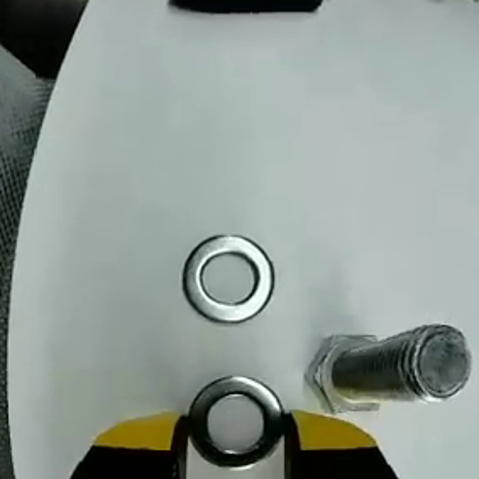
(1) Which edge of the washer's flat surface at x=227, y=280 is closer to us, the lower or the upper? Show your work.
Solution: Normal (right, down, forward): (0.05, -0.40, -0.92)
Result: Lower.
